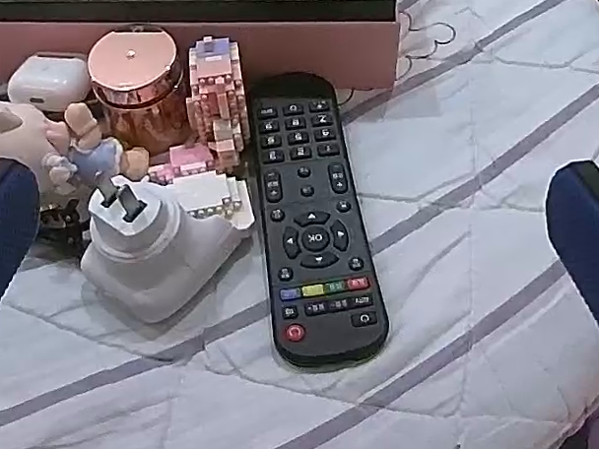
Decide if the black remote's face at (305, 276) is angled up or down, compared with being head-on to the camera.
up
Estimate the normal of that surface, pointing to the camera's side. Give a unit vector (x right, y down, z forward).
(-0.04, -0.47, -0.88)
